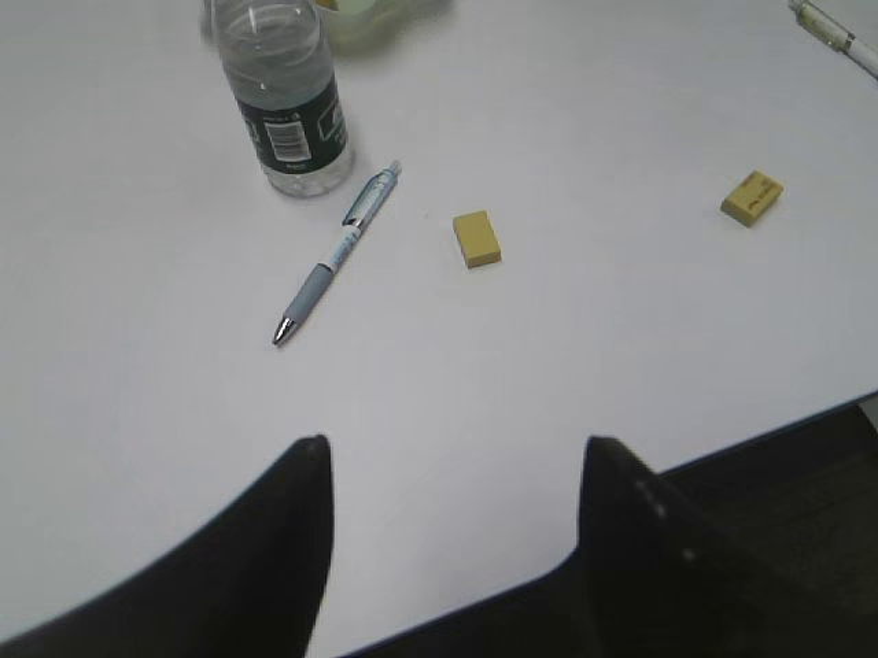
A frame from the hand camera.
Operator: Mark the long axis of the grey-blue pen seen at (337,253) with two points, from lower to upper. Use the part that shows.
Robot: (277,346) and (396,160)
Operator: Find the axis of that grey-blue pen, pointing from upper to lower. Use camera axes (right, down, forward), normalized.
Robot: [-0.40, 0.79, -0.46]
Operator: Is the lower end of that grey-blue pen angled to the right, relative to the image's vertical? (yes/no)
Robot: No.
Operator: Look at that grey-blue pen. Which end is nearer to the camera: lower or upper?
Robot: The lower end.
